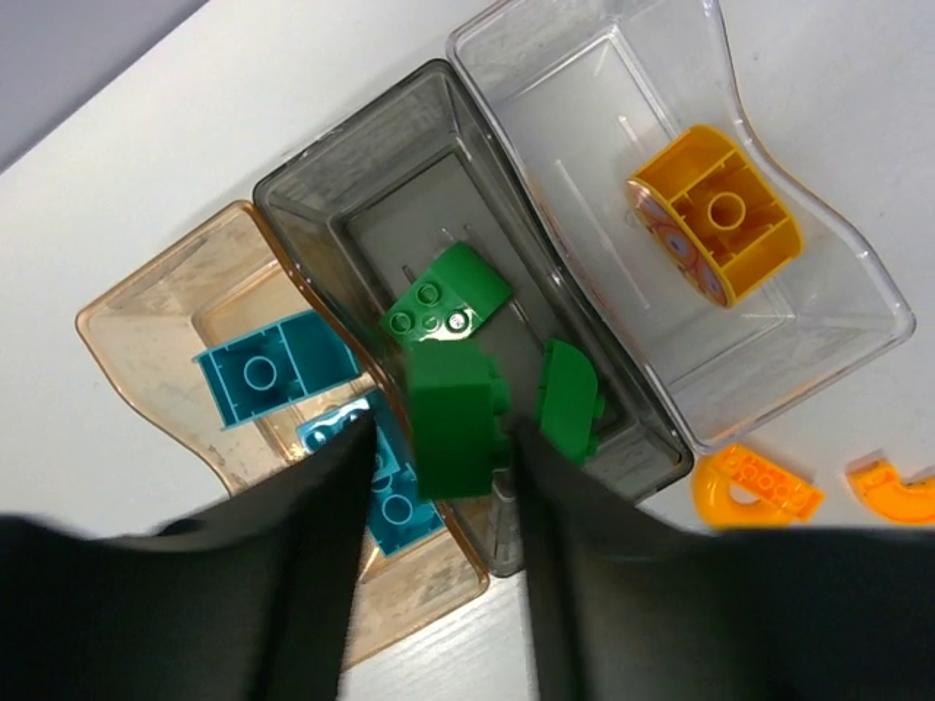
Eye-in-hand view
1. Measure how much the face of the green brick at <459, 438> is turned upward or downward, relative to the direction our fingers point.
Upward by 39 deg
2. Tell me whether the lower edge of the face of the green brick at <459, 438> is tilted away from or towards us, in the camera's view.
Away from us
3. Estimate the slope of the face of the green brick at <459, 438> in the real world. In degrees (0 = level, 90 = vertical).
8 deg
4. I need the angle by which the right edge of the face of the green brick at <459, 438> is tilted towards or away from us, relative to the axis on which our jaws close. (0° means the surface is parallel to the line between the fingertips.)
0 deg
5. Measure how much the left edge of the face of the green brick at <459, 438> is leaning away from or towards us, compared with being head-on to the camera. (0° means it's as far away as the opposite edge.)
Away from us by 1 deg
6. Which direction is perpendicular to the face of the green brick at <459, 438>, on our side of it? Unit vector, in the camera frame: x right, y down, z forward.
[0.00, 0.19, -0.98]
